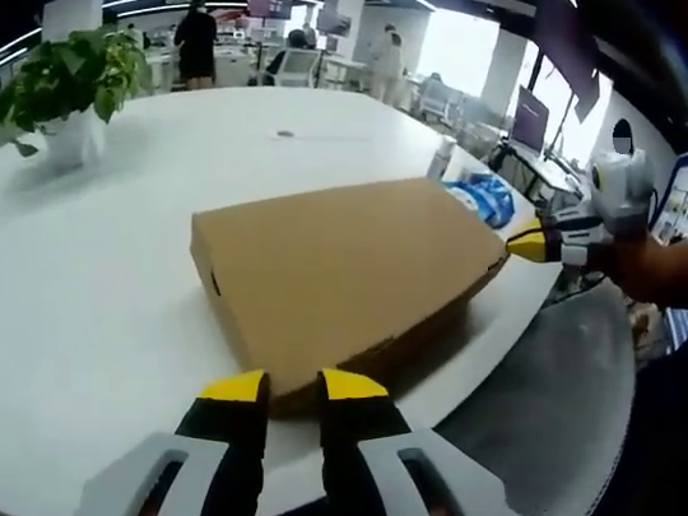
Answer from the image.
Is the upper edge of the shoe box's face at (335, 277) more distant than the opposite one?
yes
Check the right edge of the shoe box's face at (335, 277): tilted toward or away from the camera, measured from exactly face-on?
away from the camera
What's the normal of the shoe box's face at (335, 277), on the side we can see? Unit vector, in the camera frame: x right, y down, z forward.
(0.28, -0.68, -0.68)
